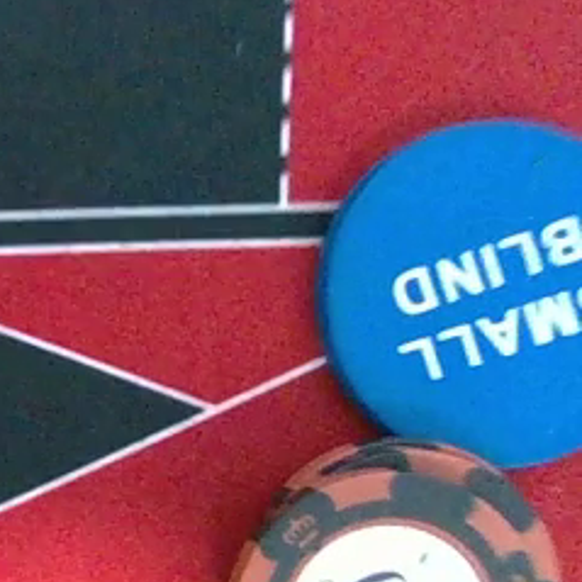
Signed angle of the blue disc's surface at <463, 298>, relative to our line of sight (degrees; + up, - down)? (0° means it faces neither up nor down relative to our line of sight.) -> 5
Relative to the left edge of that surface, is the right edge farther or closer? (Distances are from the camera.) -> Farther.
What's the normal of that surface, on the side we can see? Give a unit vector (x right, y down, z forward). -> x=0.42, y=-0.08, z=-0.90
